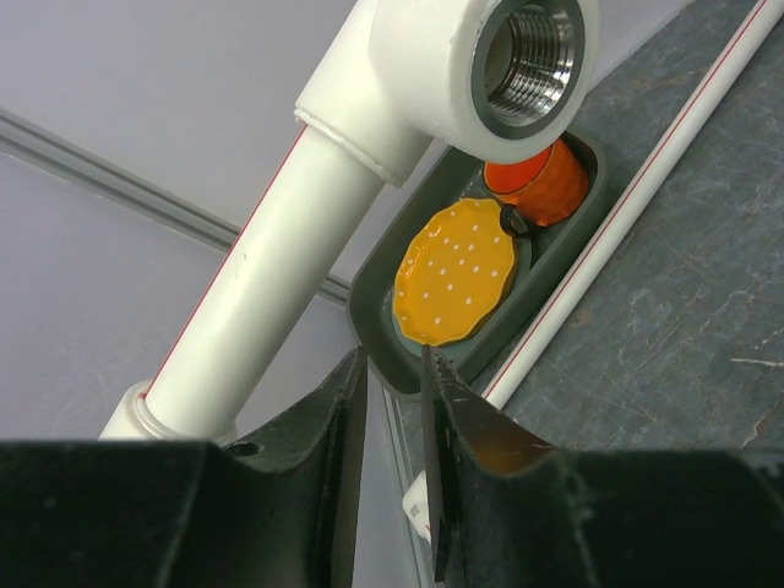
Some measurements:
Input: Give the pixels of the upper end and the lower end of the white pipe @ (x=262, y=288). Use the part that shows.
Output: (x=346, y=149) and (x=172, y=439)
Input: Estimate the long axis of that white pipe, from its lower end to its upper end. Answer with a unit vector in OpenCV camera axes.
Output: x=0.54, y=-0.82, z=-0.17
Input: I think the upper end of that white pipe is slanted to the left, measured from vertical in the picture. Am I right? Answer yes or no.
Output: No.
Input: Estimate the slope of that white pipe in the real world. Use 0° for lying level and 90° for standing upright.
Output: 0°.
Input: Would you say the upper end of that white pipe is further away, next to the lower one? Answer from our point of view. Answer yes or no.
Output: No.
